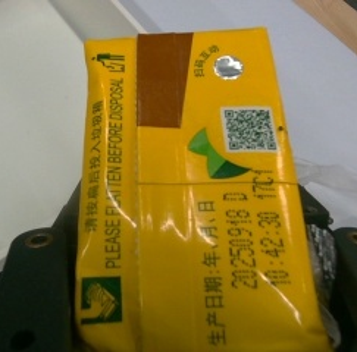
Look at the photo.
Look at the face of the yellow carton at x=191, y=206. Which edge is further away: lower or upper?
Upper.
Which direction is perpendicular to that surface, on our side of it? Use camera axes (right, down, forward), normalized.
x=-0.03, y=-0.32, z=-0.95
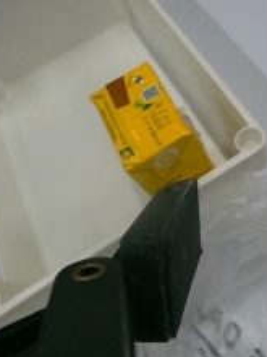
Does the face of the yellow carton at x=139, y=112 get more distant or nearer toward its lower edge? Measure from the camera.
Nearer.
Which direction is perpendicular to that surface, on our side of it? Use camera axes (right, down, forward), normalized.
x=-0.46, y=-0.46, z=-0.76
